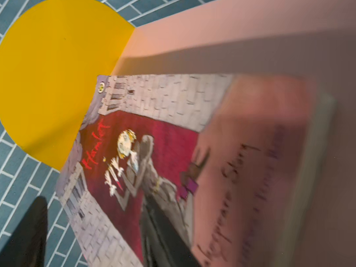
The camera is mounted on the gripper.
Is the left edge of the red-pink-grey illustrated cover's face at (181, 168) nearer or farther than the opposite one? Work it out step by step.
Normal (right, down, forward): x=-0.64, y=-0.34, z=-0.68
Result: farther
